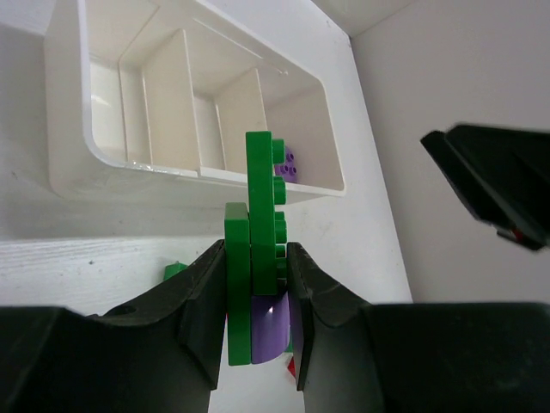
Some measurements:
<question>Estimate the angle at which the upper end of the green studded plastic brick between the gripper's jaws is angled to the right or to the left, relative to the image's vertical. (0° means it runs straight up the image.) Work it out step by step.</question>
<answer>Ends: upper (263, 131); lower (266, 294)
Result: 1° left.</answer>
